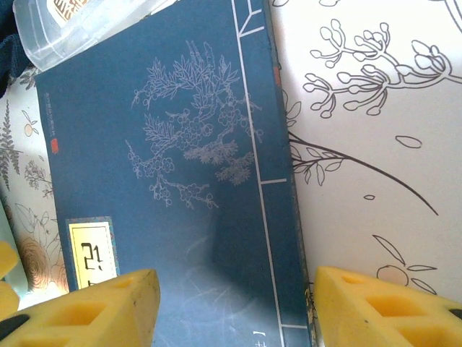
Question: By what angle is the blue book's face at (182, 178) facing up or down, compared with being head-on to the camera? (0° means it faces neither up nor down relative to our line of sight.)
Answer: down by 8°

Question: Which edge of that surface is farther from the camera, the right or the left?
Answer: left

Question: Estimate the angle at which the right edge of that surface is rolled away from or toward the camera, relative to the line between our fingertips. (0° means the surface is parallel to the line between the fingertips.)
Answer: toward by 27°

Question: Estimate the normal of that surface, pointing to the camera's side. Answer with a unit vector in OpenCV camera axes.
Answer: x=-0.46, y=0.09, z=-0.88

